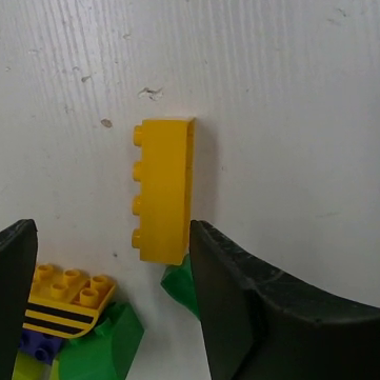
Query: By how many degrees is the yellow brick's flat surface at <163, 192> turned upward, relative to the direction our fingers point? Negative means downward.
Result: 39
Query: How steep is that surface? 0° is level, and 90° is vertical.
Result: 0°
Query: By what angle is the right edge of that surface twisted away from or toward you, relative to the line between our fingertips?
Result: toward by 14°
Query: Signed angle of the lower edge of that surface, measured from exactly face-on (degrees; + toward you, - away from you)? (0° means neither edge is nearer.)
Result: -13
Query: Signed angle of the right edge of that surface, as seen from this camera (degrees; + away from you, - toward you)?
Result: -9
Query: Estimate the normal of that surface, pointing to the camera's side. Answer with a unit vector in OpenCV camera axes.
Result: [-0.10, 0.22, -0.97]
